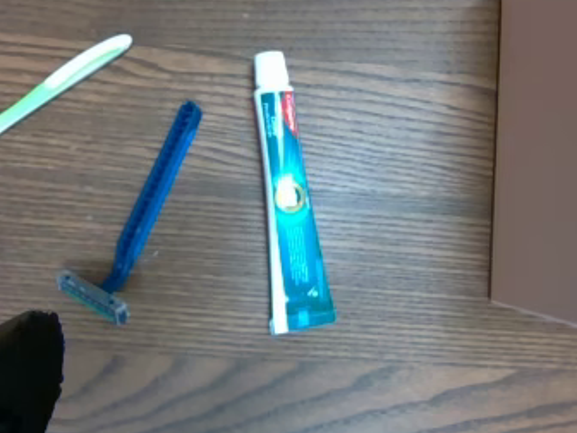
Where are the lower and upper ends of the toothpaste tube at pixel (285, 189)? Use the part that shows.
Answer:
(304, 330) and (267, 52)
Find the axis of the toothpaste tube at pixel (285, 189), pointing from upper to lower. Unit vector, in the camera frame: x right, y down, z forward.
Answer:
(0.14, 0.99, 0.08)
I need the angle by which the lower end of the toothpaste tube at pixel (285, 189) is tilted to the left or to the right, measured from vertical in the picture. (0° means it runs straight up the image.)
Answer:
8 deg to the right
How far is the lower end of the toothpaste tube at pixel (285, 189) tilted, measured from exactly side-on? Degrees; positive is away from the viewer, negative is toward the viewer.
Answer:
2
